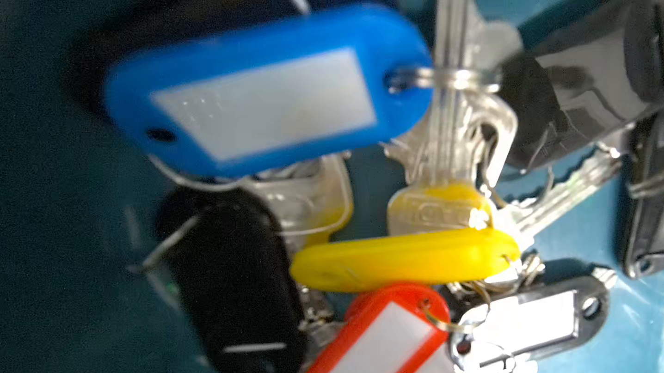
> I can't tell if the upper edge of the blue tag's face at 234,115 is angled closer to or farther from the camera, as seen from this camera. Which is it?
closer
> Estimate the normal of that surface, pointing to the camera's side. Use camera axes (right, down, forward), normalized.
(0.00, 0.71, -0.70)
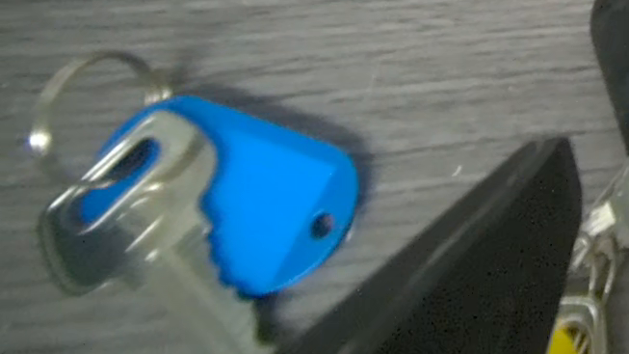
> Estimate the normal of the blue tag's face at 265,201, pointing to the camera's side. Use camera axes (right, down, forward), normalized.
(-0.57, -0.11, -0.81)
